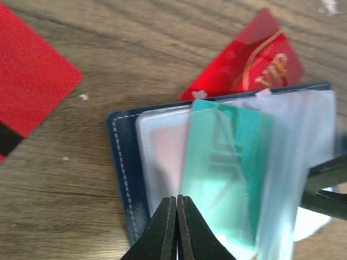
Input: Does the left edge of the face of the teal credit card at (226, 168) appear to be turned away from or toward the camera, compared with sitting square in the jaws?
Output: Toward the camera
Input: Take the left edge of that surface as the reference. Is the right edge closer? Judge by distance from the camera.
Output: No
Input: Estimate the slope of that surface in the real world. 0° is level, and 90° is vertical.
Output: 4 degrees
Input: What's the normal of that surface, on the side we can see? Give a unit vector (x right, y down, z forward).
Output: x=0.30, y=0.05, z=-0.95
